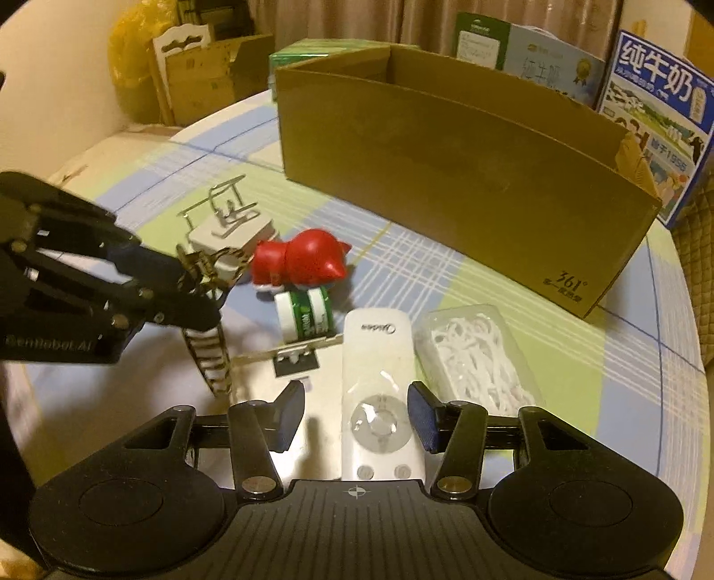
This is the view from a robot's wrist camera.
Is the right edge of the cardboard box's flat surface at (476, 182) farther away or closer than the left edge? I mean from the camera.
Closer.
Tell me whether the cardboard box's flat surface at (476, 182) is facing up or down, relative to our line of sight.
Down.
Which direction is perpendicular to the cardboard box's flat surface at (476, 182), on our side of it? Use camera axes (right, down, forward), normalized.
[-0.57, 0.63, -0.53]
